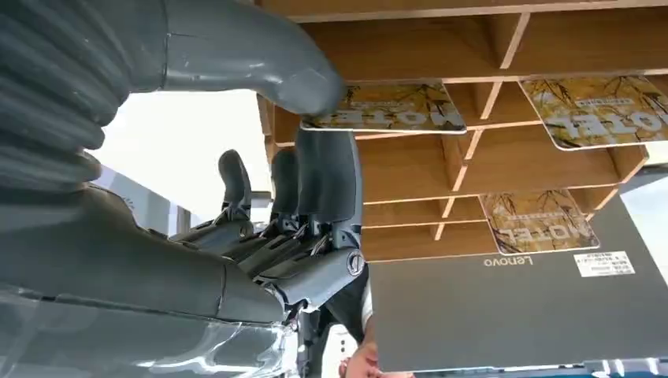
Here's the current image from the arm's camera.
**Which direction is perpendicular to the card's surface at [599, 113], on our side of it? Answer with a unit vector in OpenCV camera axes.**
[-0.05, -0.57, -0.82]

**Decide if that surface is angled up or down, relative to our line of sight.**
Up.

